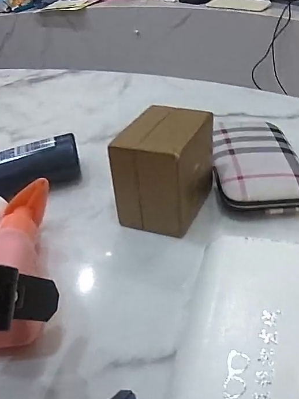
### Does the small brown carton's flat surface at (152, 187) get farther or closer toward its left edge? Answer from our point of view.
Farther

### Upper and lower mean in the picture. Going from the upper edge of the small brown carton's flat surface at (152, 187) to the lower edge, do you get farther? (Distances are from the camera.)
Yes

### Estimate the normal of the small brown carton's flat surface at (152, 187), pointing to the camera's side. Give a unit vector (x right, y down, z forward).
(-0.42, 0.55, -0.72)

